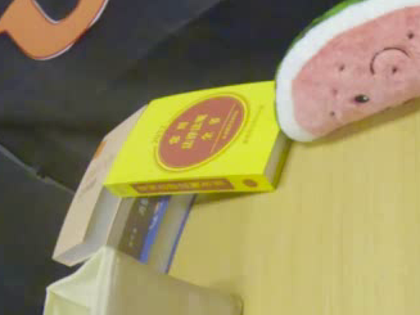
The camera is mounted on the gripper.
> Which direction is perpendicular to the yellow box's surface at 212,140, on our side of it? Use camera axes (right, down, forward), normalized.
(-0.44, -0.60, -0.67)
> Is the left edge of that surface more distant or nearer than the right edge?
More distant.
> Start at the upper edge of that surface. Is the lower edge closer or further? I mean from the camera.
Closer.
